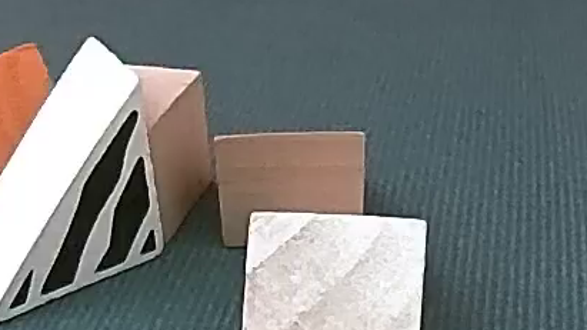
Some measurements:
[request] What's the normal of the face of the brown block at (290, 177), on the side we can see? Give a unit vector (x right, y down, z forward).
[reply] x=-0.03, y=0.42, z=-0.91
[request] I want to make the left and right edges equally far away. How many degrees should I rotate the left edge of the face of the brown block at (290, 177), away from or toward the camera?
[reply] turn it toward the camera by 2°
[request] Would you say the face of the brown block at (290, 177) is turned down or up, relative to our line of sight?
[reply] down
